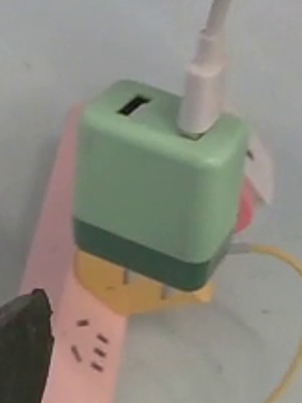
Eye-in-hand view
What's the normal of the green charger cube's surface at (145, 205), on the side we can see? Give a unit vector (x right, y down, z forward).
[-0.41, 0.48, -0.78]
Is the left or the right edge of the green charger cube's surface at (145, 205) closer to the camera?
The right edge
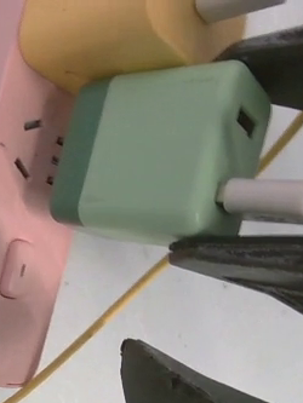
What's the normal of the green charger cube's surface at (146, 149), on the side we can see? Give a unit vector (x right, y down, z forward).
[-0.44, -0.27, -0.86]
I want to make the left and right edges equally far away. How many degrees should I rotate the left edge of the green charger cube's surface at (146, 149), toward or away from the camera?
Turn it toward the camera by 29 degrees
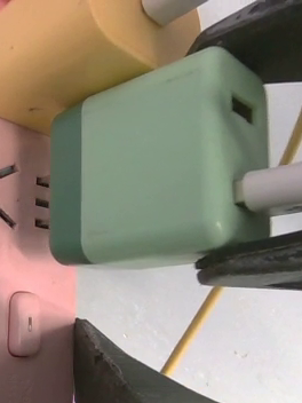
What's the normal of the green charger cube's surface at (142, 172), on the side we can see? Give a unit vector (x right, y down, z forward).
[-0.54, -0.19, -0.82]
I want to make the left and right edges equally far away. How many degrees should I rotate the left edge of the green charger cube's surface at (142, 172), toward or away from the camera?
Turn it toward the camera by 35 degrees
